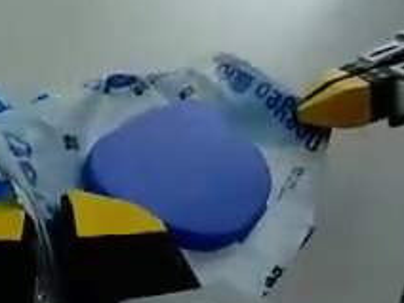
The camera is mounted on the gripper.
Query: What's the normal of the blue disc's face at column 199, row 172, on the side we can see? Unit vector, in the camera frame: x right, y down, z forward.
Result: [0.44, -0.58, -0.68]
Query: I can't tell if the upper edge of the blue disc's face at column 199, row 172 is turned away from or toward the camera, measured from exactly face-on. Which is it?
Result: Away from the camera.
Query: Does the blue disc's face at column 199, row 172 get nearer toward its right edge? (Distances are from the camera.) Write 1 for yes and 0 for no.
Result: 0
